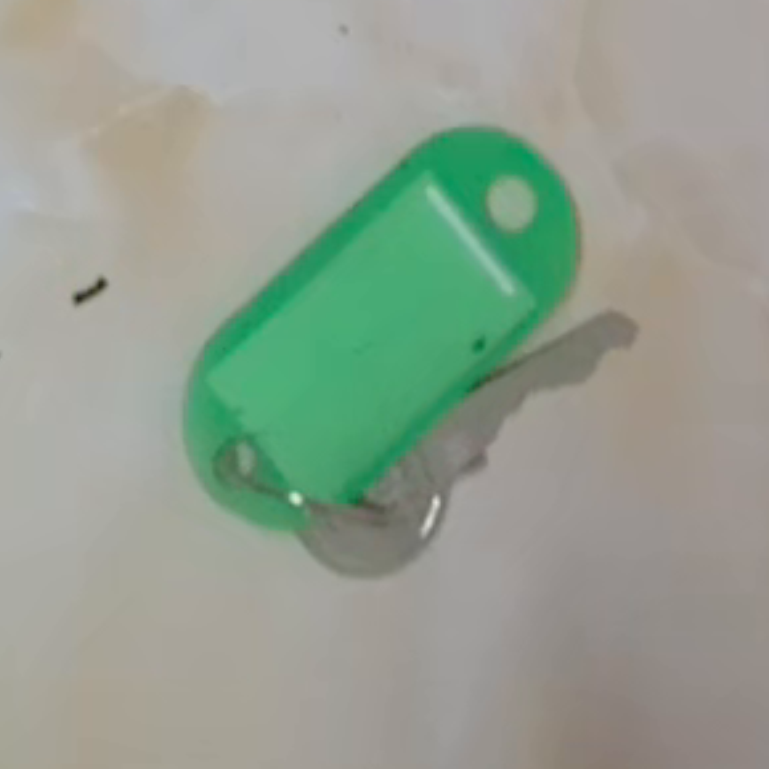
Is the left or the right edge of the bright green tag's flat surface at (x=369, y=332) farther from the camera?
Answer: the right edge
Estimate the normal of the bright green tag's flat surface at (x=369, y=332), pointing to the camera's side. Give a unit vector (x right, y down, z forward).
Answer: x=0.20, y=-0.02, z=-0.98
